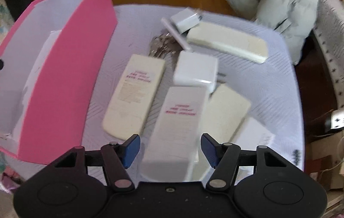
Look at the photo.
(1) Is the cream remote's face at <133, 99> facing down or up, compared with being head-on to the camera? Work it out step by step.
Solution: Normal (right, down, forward): (-0.03, -0.28, -0.96)
Result: Up
